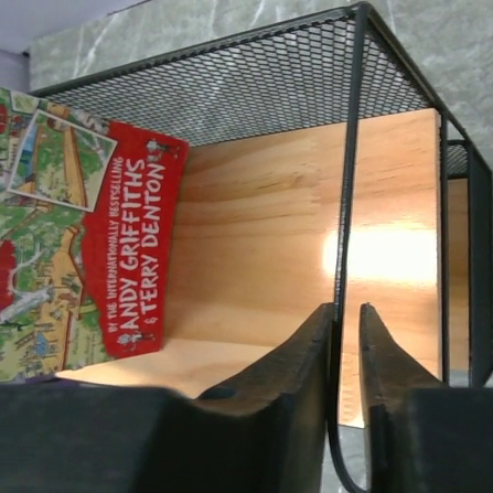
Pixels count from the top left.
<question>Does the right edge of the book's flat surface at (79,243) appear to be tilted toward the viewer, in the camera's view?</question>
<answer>No</answer>
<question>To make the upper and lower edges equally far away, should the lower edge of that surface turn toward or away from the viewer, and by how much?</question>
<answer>Turn it toward the viewer by 10°</answer>
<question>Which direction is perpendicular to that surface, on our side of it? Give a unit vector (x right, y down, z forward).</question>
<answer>x=0.67, y=0.16, z=-0.72</answer>
